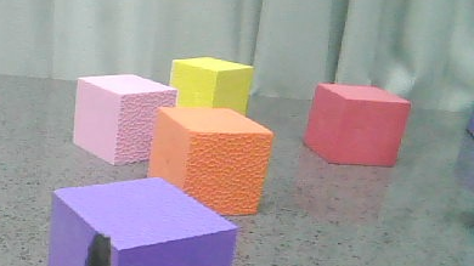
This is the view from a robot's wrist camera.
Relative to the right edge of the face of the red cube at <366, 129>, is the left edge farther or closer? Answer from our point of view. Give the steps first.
Normal (right, down, forward): (0.29, 0.29, -0.91)
Result: closer
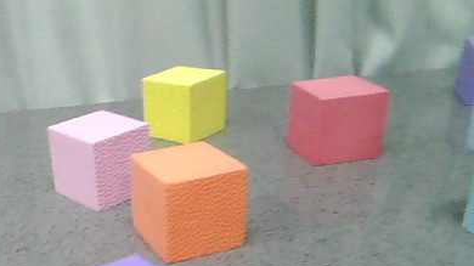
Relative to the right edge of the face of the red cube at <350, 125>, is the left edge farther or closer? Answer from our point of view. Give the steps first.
Normal (right, down, forward): (0.33, 0.31, -0.89)
Result: closer
